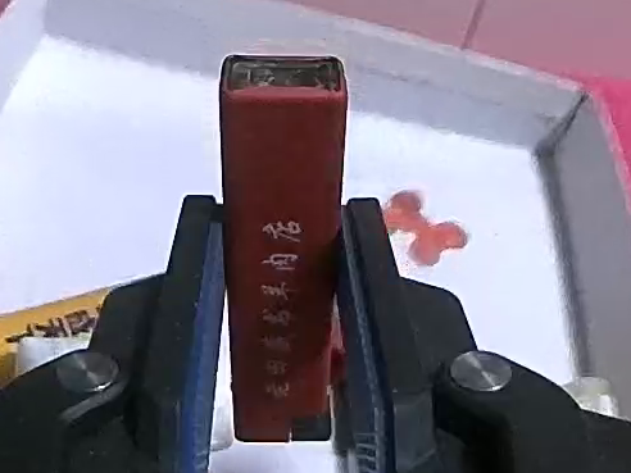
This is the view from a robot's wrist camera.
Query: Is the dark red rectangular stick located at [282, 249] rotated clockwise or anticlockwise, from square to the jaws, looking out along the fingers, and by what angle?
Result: 0°
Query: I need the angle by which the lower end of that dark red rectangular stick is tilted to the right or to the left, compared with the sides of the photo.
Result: 1° to the left
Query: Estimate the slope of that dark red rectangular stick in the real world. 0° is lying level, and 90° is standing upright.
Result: 72°
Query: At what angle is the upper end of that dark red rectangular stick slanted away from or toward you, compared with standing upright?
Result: 11° away from me
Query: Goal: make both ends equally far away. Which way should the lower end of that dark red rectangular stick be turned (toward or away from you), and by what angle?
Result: turn it 42° toward me
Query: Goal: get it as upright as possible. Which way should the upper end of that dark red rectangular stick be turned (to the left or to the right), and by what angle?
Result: turn it 15° to the right
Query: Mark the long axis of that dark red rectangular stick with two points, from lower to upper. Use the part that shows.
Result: [279, 440] and [286, 55]
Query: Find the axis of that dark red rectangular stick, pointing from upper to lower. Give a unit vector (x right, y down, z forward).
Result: (-0.03, 0.79, 0.61)
